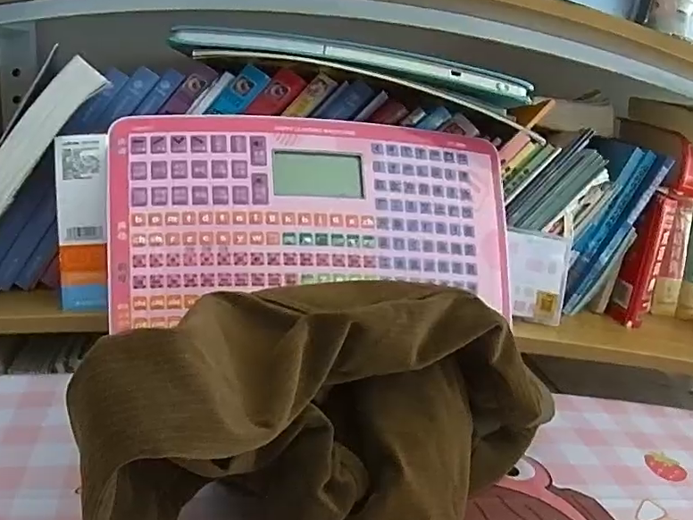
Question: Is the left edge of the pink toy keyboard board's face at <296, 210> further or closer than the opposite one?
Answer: closer

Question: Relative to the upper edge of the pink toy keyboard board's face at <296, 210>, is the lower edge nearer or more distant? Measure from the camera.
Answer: nearer

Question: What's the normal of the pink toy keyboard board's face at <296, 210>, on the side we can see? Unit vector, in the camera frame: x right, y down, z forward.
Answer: (0.27, -0.20, -0.94)

